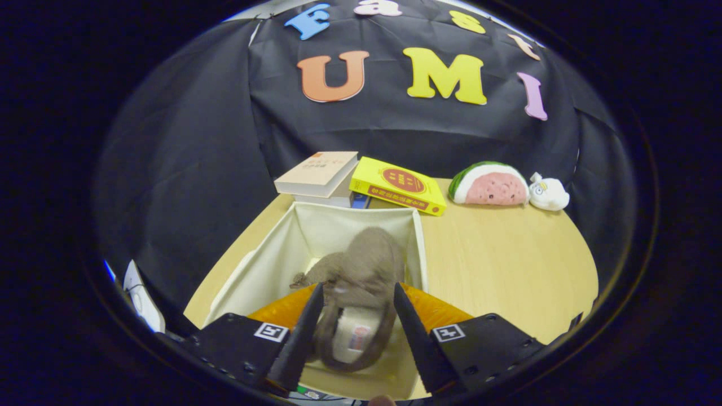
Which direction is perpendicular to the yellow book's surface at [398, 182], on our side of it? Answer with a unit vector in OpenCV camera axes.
(0.23, -0.74, -0.63)
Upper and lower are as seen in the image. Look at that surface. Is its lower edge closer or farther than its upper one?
closer
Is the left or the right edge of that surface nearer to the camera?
left
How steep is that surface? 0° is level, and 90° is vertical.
18°
